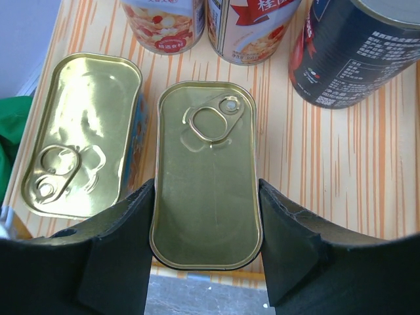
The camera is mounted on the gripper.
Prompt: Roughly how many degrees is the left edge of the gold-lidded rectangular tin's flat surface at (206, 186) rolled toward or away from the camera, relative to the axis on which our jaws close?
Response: toward by 1 degree

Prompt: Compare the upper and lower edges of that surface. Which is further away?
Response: upper

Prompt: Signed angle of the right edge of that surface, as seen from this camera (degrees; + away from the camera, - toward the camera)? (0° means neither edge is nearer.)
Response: 0

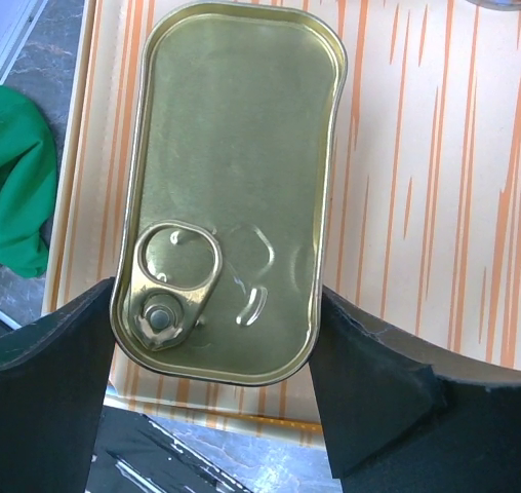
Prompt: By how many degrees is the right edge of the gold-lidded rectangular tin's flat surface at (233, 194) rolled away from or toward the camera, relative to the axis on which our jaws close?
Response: toward by 2 degrees

